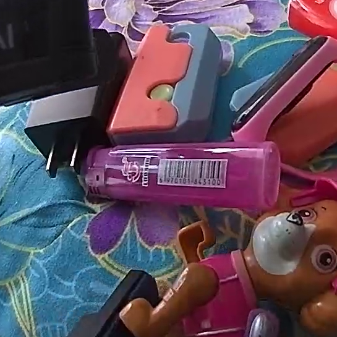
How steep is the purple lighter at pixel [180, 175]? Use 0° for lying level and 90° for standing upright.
15°
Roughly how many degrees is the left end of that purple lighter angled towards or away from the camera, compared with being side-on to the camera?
away by 38°
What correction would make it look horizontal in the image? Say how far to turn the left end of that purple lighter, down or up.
turn it down by 2°
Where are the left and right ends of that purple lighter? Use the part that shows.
[82, 172] and [279, 178]
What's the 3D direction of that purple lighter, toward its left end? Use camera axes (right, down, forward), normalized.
[-0.79, -0.02, 0.61]
